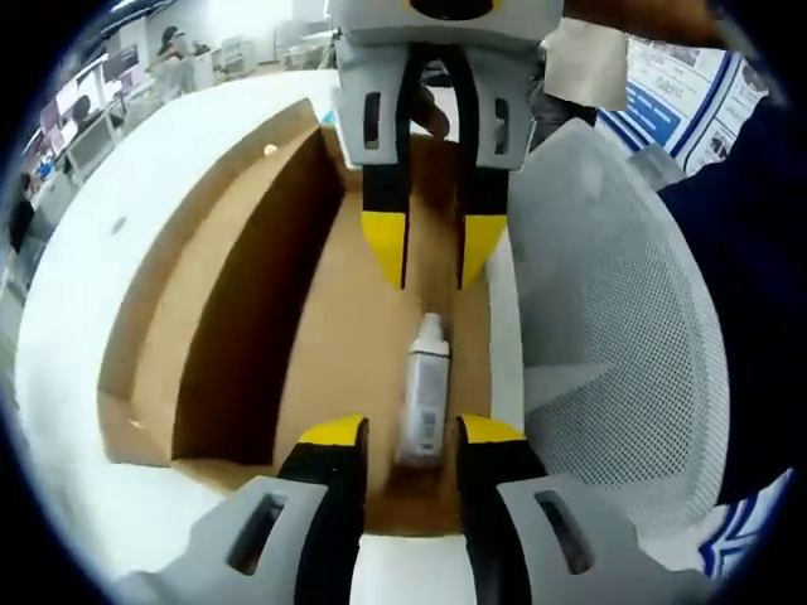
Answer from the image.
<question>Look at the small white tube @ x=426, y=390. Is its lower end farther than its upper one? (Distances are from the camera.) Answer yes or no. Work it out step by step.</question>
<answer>Ends: lower x=417, y=467; upper x=433, y=312
Axis, upper to lower (right, down, forward): (-0.13, 0.86, -0.49)
Result: no</answer>
